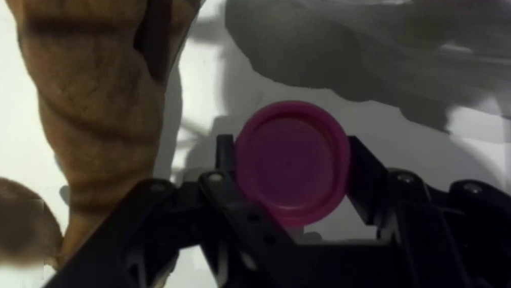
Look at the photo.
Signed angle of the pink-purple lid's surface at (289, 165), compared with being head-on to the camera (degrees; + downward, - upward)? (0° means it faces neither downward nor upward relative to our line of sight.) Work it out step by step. Normal (right, down, forward): x=-0.08, y=-0.17, z=-0.98
Result: -7
